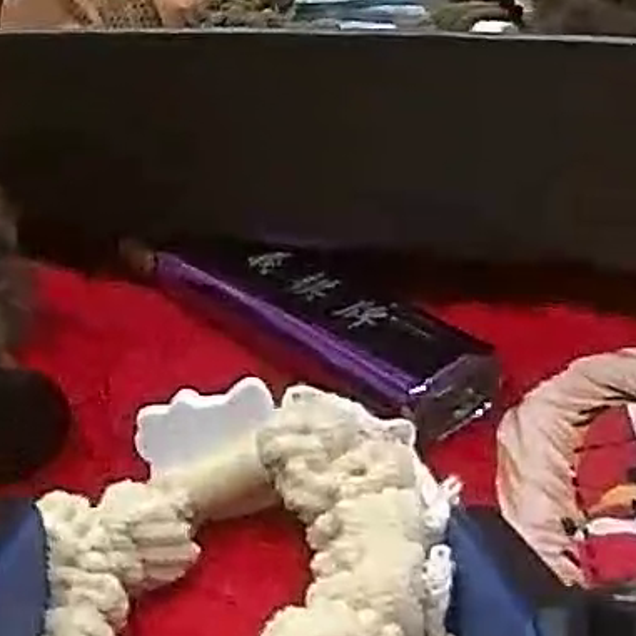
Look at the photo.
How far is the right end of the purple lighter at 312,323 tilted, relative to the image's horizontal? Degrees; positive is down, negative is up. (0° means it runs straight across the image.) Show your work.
Ends: right 493,404; left 131,241
Result: 24
